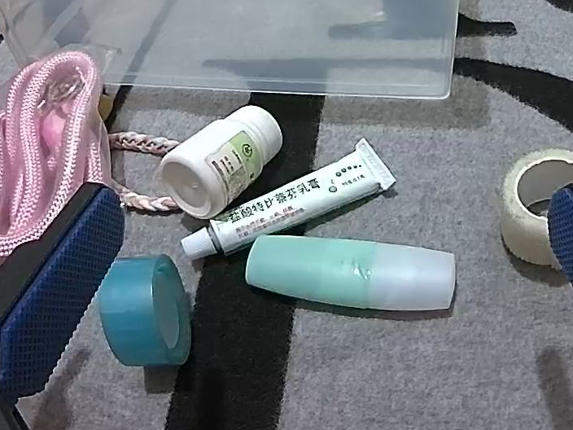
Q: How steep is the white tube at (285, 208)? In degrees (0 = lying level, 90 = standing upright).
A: 5 degrees
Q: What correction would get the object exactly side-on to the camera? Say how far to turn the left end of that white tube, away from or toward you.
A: turn it 10 degrees away from me
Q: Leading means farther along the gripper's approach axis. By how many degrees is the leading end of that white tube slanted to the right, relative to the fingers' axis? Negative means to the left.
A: 64
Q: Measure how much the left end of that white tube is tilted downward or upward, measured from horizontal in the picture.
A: 23 degrees down
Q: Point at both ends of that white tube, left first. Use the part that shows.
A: (182, 249) and (387, 162)
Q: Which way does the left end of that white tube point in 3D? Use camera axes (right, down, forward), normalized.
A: [-0.90, 0.40, -0.16]
